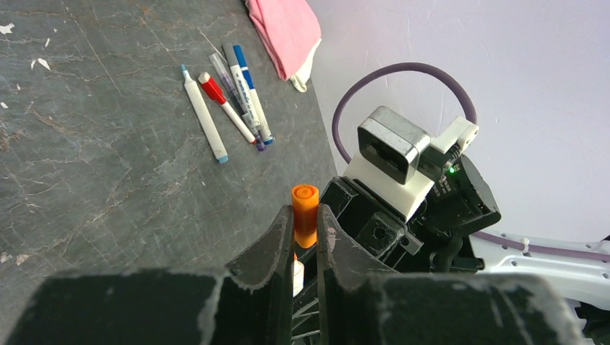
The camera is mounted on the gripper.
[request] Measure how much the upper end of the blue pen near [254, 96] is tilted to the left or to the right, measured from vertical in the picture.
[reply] Left by 19 degrees
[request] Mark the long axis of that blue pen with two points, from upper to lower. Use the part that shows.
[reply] [236, 44] and [270, 144]
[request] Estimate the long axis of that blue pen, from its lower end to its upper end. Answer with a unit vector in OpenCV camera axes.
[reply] [-0.31, -0.94, -0.15]
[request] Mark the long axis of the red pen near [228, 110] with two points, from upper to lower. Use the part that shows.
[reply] [200, 74] and [255, 143]
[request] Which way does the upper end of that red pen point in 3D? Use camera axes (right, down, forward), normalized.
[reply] [-0.40, -0.59, -0.70]
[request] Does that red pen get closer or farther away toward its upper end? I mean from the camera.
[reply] Closer
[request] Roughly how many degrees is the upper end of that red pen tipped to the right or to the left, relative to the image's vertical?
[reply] Left by 38 degrees
